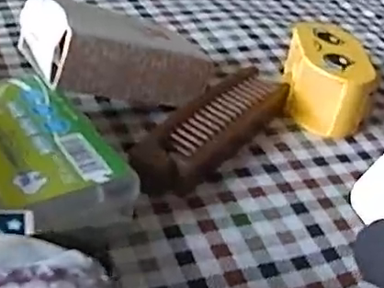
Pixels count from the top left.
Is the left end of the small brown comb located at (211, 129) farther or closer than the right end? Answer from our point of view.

Closer.

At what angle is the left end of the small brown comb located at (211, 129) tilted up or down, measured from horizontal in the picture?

Down by 39 deg.

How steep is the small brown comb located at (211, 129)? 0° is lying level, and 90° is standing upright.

0 deg.

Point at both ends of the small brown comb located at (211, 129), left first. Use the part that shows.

(142, 184) and (278, 73)

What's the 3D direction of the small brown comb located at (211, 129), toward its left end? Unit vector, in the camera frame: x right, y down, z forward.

(-0.53, 0.42, -0.74)

